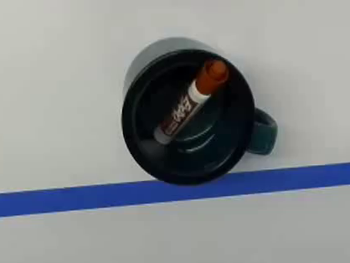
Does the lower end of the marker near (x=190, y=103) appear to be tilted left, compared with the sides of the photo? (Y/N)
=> Y
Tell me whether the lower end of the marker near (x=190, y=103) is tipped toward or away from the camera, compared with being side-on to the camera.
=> Away from the camera.
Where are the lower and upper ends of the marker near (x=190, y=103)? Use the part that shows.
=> (x=158, y=142) and (x=224, y=62)
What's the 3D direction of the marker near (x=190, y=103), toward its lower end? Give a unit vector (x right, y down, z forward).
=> [-0.40, 0.46, 0.79]
